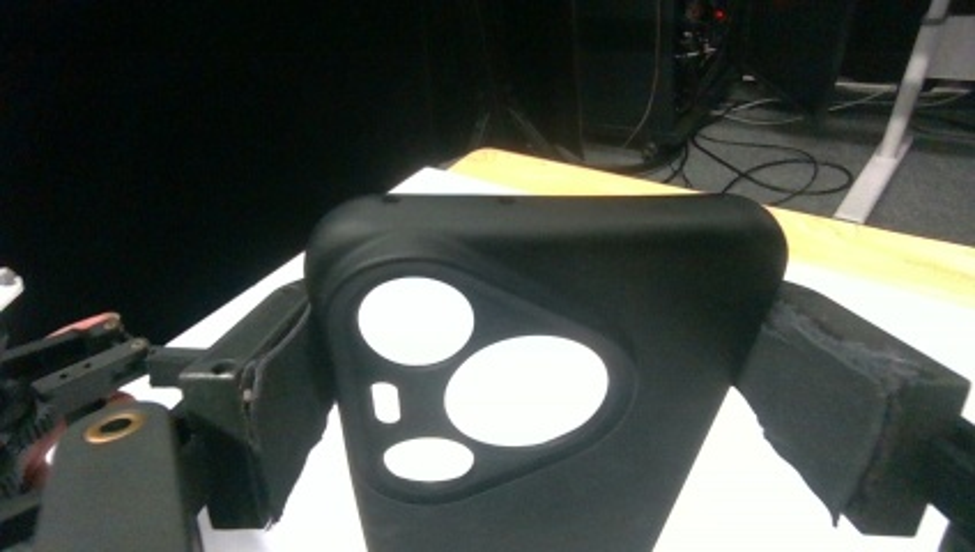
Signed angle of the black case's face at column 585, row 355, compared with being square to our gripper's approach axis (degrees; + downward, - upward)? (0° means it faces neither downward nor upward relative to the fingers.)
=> 8
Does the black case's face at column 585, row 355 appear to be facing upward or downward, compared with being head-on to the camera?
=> Downward.
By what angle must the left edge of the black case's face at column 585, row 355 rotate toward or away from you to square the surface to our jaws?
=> Turn it 3° away from me.
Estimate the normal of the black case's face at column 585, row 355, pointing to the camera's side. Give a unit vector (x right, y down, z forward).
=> (0.06, 0.44, -0.89)
